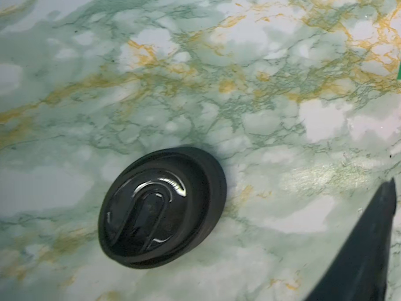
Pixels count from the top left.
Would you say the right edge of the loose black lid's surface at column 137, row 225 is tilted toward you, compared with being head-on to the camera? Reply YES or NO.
YES
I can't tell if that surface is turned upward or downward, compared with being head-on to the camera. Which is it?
Downward
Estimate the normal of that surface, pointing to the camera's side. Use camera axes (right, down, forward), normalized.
x=-0.47, y=0.13, z=-0.87
